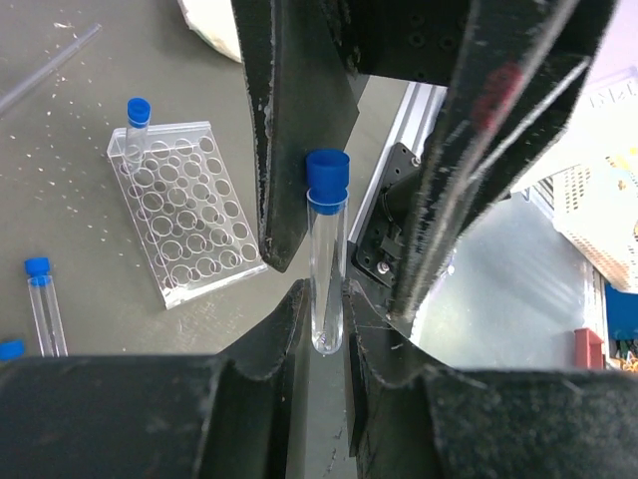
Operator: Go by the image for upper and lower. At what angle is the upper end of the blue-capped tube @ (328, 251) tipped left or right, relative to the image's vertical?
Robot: 1° right
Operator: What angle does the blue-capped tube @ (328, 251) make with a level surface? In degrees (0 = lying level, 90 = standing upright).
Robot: 42°
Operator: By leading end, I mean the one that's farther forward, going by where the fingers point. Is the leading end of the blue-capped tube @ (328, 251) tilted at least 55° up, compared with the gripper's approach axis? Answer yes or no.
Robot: yes
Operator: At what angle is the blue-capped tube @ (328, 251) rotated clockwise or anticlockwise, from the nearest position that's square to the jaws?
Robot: 2° clockwise
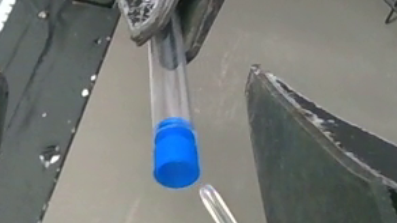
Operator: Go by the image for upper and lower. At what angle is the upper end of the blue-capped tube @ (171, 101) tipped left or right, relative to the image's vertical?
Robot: 3° left
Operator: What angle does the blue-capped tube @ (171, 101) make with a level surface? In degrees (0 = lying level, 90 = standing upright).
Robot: 25°
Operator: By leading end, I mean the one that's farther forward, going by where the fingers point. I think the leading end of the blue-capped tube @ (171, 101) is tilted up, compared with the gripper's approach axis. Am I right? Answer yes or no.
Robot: no
